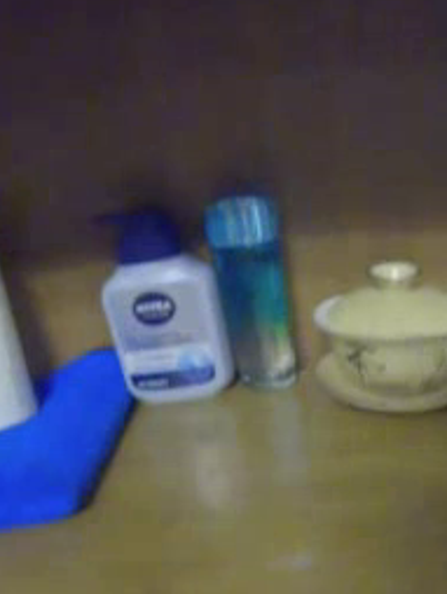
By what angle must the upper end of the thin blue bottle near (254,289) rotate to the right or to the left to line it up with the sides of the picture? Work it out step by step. Ends: upper (237,193); lower (271,389)
Result: Turn it right by 10 degrees.
